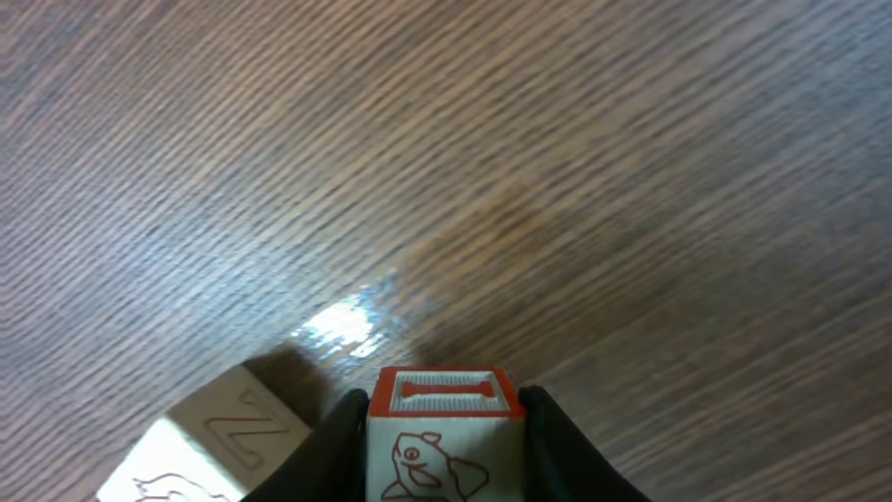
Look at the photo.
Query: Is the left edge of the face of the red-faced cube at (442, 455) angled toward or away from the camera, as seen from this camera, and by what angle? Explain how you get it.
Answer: Normal (right, down, forward): (0.06, 0.03, -1.00)
Result: Toward the camera by 3°.
